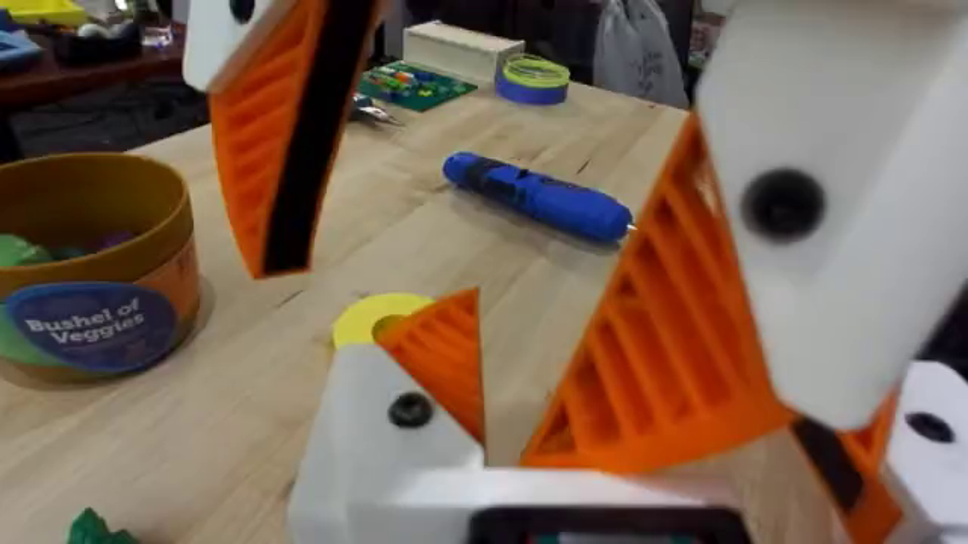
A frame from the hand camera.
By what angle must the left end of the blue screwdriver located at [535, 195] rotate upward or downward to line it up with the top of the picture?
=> Turn it down by 20°
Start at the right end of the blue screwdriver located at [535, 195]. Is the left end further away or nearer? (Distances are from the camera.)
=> Further away
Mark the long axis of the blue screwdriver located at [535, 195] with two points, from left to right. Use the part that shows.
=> [445, 161] and [628, 229]
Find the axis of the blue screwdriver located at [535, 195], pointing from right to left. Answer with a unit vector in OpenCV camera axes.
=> [-0.83, -0.38, 0.42]
